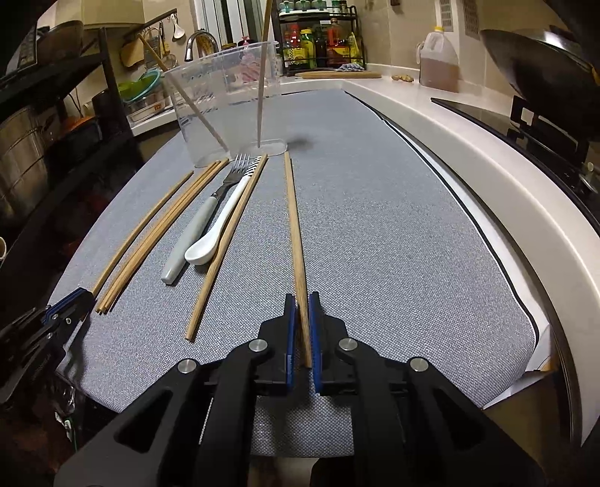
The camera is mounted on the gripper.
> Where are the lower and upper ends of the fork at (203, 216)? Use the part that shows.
(162, 281) and (249, 155)
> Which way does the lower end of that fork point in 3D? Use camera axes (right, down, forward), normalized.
[-0.12, 0.67, -0.73]
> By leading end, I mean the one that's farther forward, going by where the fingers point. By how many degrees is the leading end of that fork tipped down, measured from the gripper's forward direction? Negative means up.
-28
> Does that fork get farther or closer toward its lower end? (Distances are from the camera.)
closer
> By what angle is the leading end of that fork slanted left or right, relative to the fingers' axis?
right by 8°
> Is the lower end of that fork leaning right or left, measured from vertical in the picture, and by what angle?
left by 35°
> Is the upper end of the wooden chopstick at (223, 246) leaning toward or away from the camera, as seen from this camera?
away
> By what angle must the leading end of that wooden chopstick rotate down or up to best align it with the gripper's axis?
turn it down by 31°
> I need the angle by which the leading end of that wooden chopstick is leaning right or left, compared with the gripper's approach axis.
right by 6°
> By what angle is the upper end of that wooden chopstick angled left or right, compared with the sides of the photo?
right by 23°
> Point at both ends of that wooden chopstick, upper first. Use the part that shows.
(266, 154) and (188, 340)
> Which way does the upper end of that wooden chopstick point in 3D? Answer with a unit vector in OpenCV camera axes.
[0.09, -0.71, 0.69]
